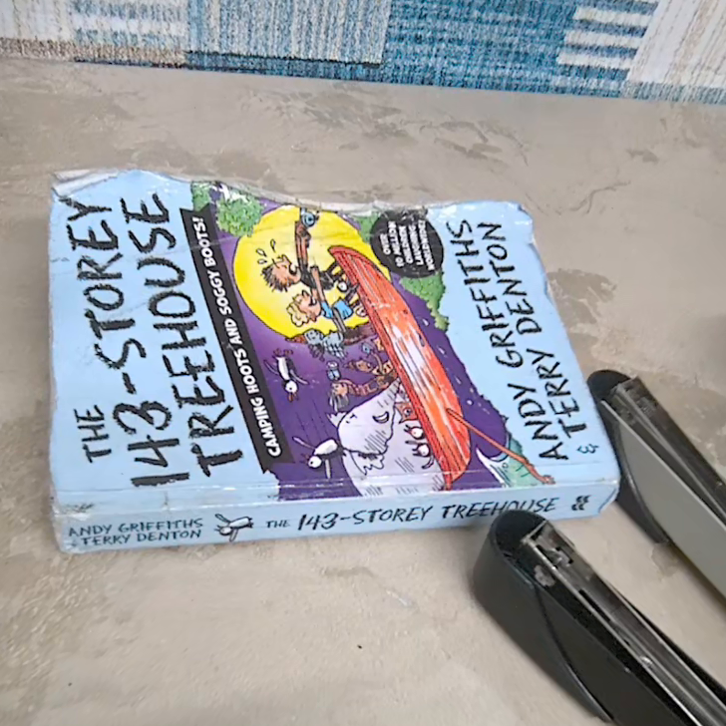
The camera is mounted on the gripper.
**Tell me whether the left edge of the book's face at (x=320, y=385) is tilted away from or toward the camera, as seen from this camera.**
toward

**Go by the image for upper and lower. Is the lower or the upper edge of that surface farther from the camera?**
the upper edge

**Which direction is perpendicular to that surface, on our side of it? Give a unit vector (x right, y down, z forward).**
x=0.24, y=-0.63, z=-0.74

